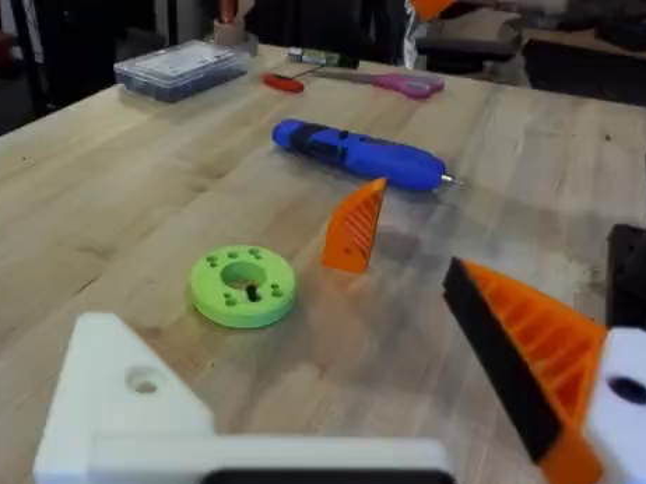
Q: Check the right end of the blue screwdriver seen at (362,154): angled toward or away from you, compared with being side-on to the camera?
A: Toward
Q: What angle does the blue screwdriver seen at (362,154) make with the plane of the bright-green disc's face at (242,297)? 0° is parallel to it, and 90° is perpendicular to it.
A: 1°
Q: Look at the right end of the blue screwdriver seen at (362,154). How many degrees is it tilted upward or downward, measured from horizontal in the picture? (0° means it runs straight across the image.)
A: Down by 16°
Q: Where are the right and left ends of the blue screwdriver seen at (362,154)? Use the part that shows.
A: (457,182) and (273,129)
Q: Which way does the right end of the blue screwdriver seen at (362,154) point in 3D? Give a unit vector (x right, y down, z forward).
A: x=0.86, y=0.36, z=-0.37
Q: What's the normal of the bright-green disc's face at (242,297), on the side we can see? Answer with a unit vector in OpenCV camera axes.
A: x=0.11, y=-0.80, z=-0.59
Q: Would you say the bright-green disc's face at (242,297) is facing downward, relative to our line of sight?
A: Nope
